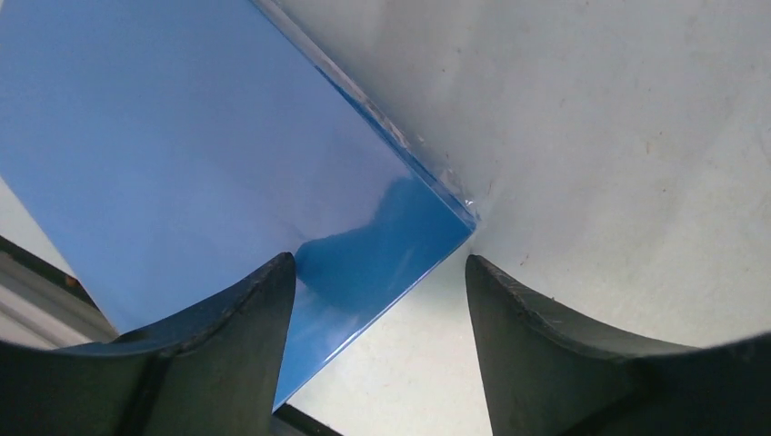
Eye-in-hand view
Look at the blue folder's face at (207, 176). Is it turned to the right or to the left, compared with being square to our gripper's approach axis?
left
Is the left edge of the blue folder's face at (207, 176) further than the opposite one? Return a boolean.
true
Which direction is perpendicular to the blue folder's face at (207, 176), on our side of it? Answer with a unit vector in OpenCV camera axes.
[-0.31, 0.17, -0.94]
